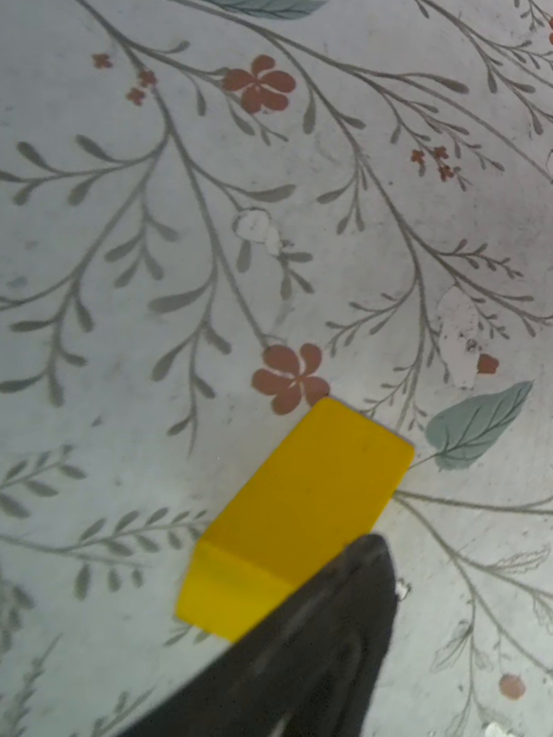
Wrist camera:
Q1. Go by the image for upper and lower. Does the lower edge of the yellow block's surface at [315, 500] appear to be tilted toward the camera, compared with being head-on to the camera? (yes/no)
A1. Yes.

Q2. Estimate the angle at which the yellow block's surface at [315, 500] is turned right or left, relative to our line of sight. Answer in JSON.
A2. {"direction": "right", "degrees": 10}

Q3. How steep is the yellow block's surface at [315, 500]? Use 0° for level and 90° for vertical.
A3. 45°.

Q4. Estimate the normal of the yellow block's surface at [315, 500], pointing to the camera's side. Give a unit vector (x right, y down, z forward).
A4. (0.13, -0.56, -0.82)

